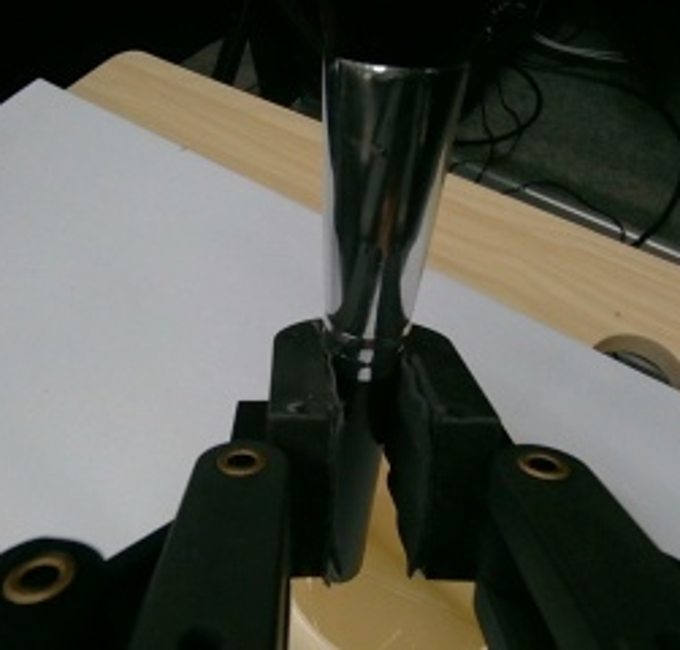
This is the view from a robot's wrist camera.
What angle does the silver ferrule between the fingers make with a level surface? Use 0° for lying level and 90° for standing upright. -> 72°.
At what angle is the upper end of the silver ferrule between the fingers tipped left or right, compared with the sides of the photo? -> 6° right.
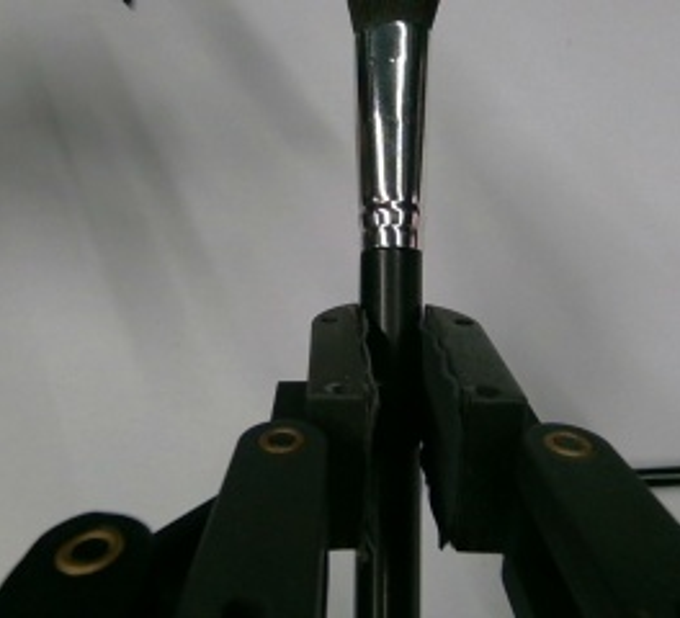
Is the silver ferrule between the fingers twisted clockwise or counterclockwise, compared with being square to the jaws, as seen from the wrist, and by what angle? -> 0°.
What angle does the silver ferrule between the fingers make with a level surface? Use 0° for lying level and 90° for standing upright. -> 28°.
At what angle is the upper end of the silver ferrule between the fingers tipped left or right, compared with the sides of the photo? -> 0°.
